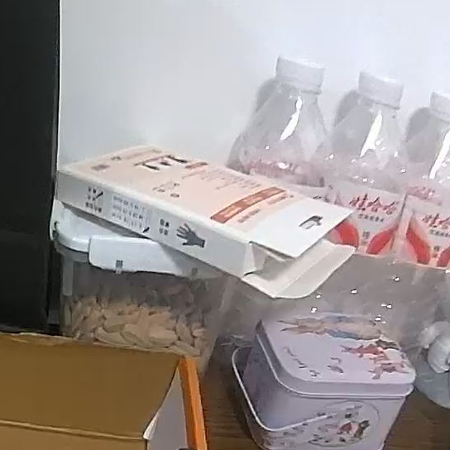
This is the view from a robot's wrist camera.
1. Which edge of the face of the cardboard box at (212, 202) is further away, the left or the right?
Right.
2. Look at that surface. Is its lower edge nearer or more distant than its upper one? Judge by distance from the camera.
Nearer.
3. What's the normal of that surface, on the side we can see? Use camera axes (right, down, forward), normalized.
(0.15, -0.91, -0.39)
